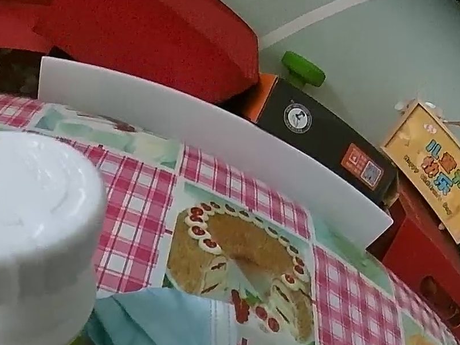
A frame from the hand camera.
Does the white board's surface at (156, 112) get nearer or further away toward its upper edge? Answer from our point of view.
nearer

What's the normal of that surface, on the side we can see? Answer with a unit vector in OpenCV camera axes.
[0.01, 0.34, -0.94]

